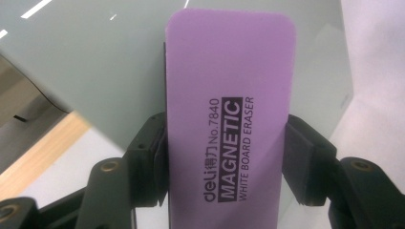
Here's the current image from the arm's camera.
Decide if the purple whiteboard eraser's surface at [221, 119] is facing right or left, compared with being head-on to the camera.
Right
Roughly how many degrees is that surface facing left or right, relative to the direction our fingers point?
Right by 6 degrees
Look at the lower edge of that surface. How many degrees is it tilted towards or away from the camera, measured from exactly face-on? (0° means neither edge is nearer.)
Away from the camera by 6 degrees
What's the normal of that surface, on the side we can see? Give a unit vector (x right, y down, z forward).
[0.09, 0.08, -0.99]
